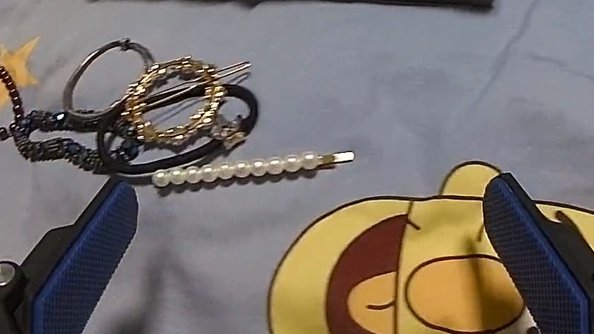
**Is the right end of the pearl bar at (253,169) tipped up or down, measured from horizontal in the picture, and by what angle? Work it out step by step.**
Ends: right (354,155); left (152,179)
Result: up by 7 deg

